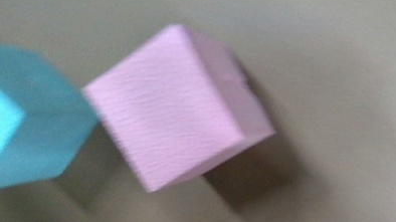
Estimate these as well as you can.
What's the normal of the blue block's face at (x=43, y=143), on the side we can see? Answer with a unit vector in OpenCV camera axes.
x=0.73, y=0.61, z=-0.31
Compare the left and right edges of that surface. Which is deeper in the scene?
Right
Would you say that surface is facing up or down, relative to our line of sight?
Down
